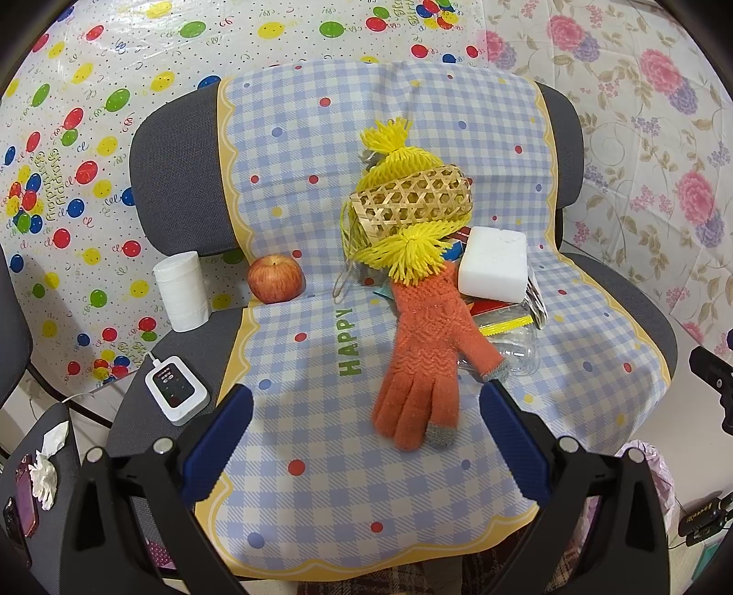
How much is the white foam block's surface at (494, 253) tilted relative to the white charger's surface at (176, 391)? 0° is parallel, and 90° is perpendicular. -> 12 degrees
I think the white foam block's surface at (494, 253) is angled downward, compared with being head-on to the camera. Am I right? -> no
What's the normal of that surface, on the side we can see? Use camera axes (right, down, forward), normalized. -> x=-0.16, y=-0.75, z=-0.64
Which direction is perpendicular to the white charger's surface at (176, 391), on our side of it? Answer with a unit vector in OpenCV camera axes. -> x=0.03, y=-0.83, z=-0.56
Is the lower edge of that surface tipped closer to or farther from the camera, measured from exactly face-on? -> closer to the camera
